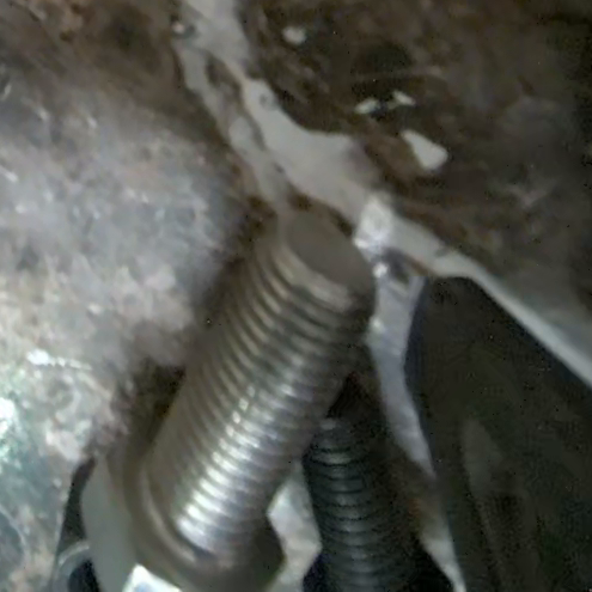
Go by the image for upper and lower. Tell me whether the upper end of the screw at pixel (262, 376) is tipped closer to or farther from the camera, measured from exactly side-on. closer to the camera
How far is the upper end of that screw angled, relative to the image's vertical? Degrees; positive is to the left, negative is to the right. -29
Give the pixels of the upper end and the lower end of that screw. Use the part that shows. (343, 229) and (172, 541)
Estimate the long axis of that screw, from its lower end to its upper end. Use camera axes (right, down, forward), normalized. x=0.45, y=-0.69, z=-0.57
